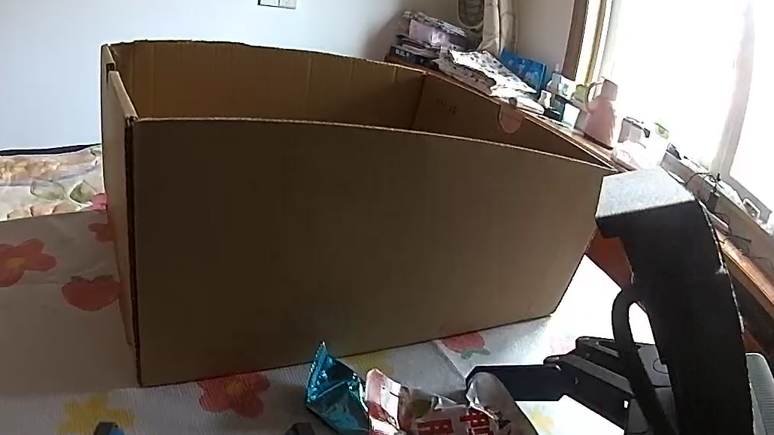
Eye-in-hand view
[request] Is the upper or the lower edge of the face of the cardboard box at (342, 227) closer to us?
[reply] Upper.
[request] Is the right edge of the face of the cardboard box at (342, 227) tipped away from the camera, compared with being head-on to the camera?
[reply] Yes.
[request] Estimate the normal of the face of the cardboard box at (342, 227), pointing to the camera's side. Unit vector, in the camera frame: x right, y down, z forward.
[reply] x=0.52, y=0.51, z=-0.69
